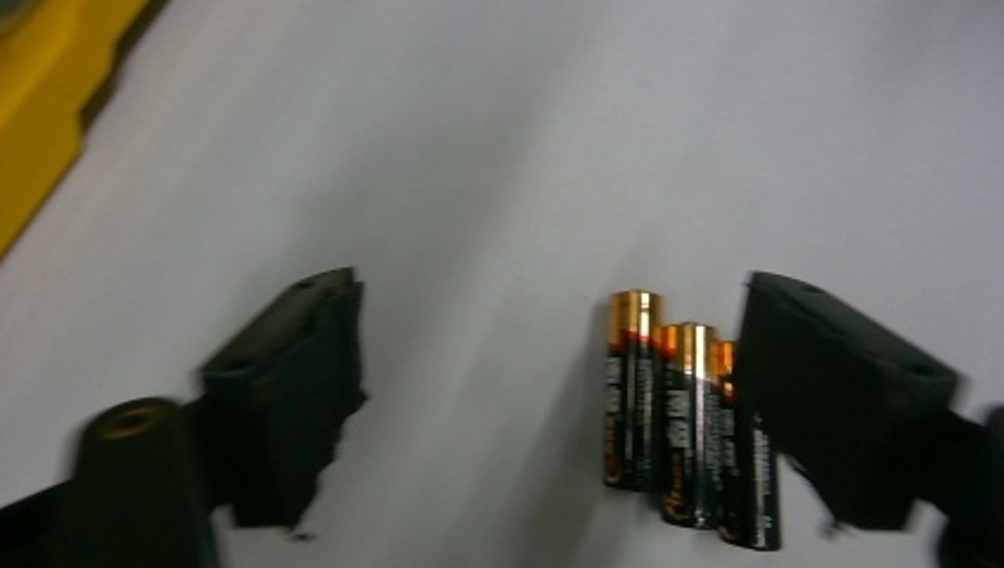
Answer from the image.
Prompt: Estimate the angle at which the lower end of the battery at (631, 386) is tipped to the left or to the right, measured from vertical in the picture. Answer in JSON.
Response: {"direction": "left", "degrees": 2}

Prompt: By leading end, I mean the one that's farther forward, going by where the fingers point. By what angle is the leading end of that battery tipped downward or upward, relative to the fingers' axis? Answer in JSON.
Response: {"direction": "up", "degrees": 60}

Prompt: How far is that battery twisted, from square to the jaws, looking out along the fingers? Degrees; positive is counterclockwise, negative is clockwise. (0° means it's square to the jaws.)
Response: -6

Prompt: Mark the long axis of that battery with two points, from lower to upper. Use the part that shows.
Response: (627, 488) and (634, 289)

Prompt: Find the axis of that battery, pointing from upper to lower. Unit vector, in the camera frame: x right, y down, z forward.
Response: x=-0.09, y=0.97, z=-0.21

